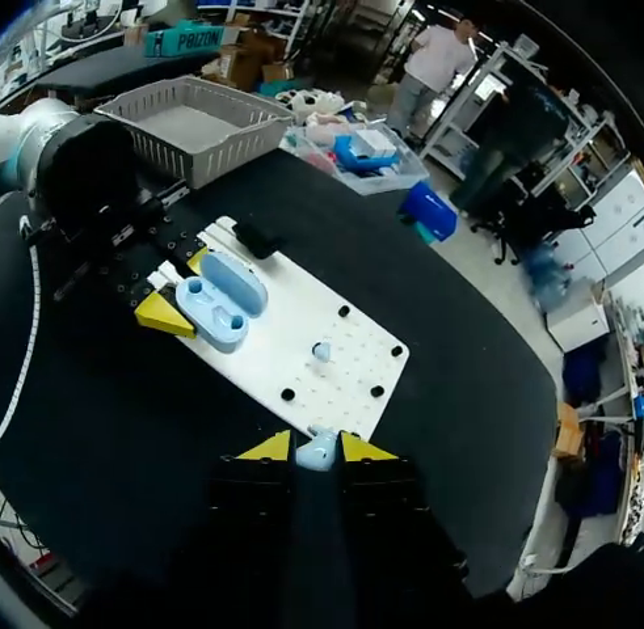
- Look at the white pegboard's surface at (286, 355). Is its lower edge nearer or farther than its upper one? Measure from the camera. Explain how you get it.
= Normal (right, down, forward): (0.33, -0.43, -0.84)
Result: Nearer
